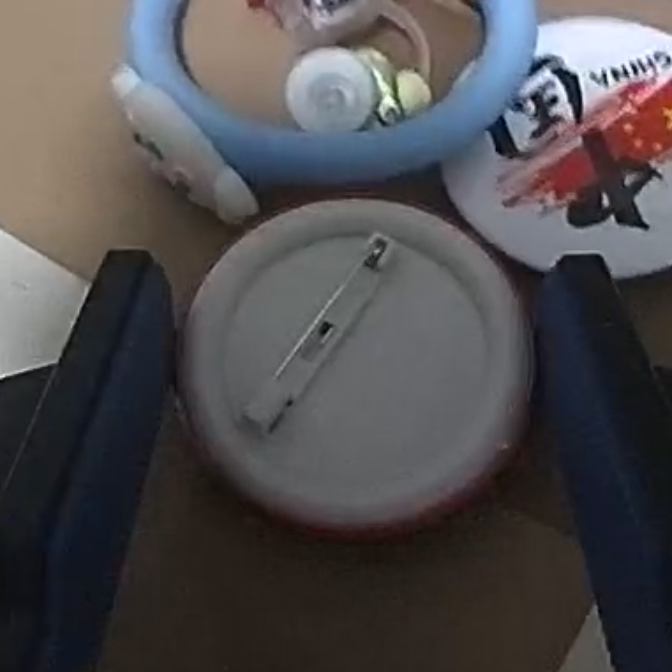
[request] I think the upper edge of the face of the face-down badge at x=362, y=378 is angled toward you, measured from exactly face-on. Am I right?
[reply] Nope.
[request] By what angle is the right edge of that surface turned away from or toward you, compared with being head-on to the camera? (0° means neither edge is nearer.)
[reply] Toward by 6 degrees.
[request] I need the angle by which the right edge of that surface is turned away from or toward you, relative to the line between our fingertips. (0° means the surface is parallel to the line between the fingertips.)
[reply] Toward by 6 degrees.
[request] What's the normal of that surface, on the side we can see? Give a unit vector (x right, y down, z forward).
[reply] x=-0.12, y=-0.25, z=-0.96
